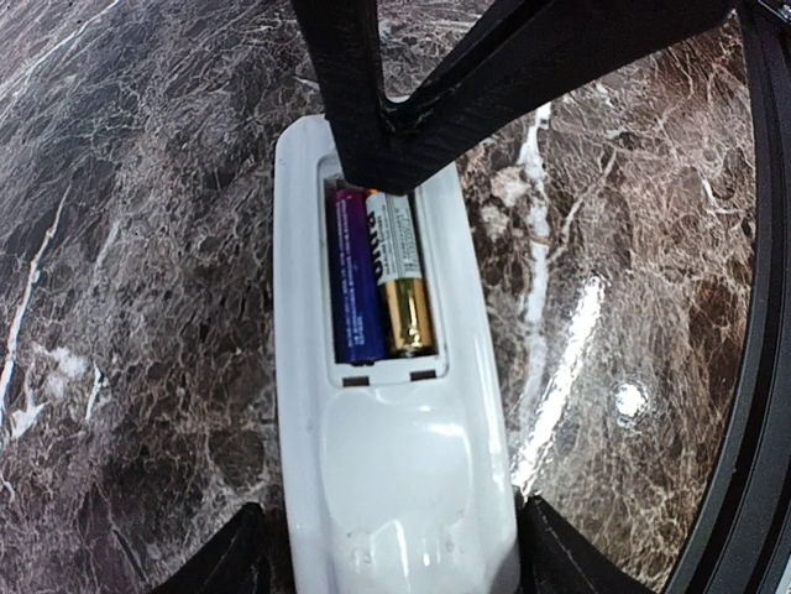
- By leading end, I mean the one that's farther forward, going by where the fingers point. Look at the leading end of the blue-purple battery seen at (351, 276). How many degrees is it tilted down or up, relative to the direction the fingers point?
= 49° up
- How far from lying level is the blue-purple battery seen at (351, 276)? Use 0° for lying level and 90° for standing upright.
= 1°
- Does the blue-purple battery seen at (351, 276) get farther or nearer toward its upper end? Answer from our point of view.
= Farther
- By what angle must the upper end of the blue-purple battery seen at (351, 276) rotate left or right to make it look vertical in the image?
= Turn it 6° right
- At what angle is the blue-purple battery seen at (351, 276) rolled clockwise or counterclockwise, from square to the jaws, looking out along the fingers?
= 8° counterclockwise
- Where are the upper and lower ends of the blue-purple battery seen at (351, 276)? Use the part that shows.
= (343, 189) and (361, 363)
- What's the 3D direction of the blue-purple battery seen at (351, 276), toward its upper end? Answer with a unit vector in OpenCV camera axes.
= x=-0.13, y=-0.95, z=0.30
